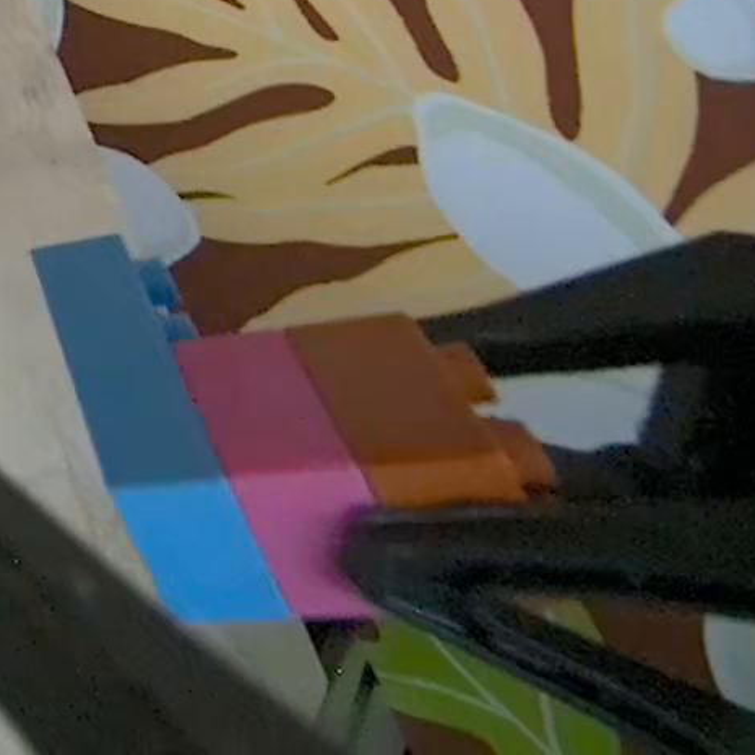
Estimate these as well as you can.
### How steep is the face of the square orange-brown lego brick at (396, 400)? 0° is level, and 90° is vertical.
83 degrees.

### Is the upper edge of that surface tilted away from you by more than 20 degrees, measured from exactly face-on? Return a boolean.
True

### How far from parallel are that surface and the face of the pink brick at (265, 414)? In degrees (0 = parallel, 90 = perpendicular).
1 degree.

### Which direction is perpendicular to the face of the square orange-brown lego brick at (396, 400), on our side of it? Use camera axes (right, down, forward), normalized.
(-0.15, -0.69, -0.71)

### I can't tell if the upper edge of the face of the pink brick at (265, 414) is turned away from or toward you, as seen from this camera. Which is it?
Away from me.

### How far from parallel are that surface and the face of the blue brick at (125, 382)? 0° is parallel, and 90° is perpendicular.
1 degree.

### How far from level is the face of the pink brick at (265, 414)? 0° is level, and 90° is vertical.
84 degrees.

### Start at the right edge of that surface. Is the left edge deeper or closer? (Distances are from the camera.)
Deeper.

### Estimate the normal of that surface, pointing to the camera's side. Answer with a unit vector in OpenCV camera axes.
(-0.18, -0.69, -0.70)

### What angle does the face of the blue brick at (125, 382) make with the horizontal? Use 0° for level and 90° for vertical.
85 degrees.

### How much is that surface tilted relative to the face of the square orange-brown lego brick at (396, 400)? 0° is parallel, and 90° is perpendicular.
2 degrees.

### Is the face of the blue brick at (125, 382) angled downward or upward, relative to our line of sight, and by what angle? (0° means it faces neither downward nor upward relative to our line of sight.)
44 degrees upward.

